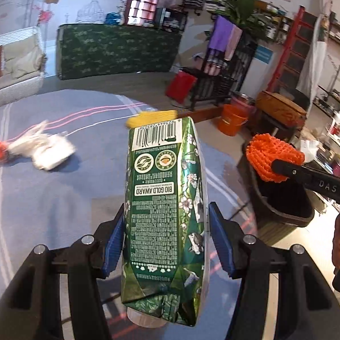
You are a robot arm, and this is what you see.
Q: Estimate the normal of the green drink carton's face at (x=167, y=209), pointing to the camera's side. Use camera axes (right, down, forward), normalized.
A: [-0.29, -0.27, -0.92]
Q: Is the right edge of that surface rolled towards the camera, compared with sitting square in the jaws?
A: yes
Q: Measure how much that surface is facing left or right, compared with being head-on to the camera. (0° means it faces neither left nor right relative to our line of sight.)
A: 18° left
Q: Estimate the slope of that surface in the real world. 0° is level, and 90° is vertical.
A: 40°
